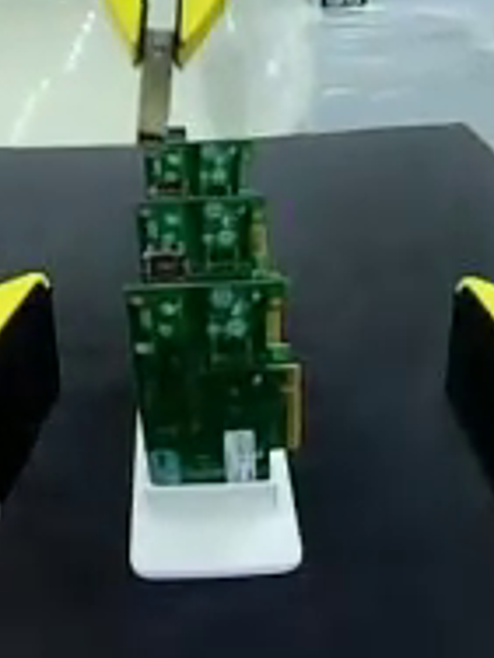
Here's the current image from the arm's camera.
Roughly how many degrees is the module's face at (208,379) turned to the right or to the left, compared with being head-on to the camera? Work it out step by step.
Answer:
Normal (right, down, forward): x=0.10, y=0.57, z=-0.81
Result: right by 4 deg
